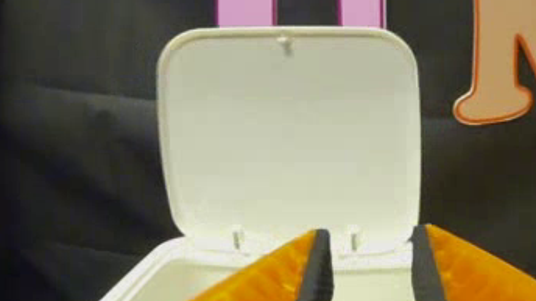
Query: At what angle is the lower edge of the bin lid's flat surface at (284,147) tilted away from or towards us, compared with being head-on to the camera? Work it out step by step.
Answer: Normal (right, down, forward): [-0.14, 0.36, -0.92]
Result: 21° away from us.
